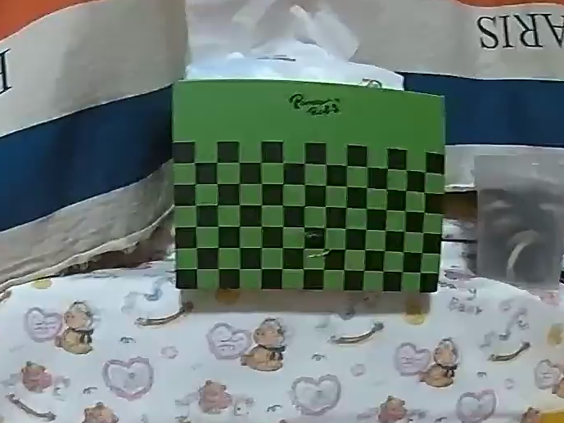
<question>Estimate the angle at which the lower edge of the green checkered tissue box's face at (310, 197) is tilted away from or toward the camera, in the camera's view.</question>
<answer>2 degrees away</answer>
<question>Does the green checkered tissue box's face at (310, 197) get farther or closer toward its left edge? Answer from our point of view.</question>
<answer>closer</answer>
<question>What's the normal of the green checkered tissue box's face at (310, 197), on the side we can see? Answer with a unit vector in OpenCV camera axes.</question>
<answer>(0.12, 0.06, -0.99)</answer>
